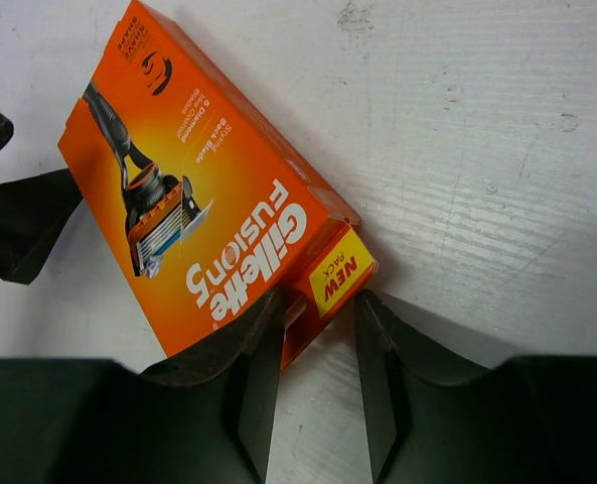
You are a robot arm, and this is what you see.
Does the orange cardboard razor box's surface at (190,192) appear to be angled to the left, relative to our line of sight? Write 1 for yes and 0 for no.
1

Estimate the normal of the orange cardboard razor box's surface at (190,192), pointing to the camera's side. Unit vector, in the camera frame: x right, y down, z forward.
x=-0.56, y=-0.06, z=-0.83

